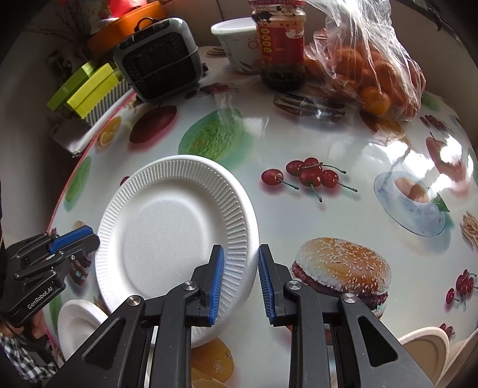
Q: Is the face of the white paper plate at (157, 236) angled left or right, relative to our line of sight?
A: Left.
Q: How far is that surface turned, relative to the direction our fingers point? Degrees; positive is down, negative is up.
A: -37
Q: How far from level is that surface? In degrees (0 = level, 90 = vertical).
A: 1 degree.
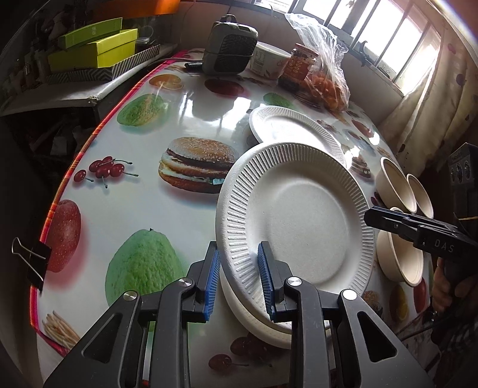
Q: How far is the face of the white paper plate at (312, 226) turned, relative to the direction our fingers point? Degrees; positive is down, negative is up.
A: -38
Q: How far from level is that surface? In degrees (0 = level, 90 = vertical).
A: 8 degrees.
